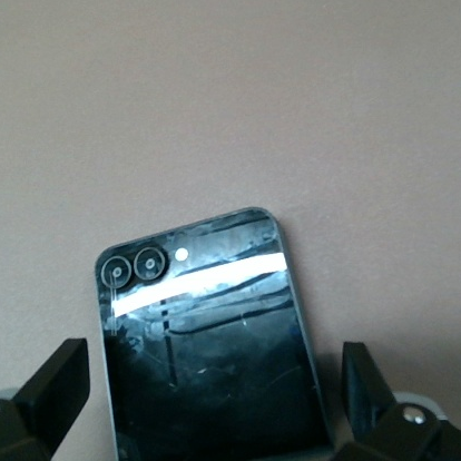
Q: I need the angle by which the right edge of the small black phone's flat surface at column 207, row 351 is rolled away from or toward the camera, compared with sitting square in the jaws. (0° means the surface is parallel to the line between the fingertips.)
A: 9° toward the camera
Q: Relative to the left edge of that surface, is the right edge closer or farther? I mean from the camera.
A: Closer
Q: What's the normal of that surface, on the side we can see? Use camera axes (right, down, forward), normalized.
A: [-0.19, -0.17, -0.97]
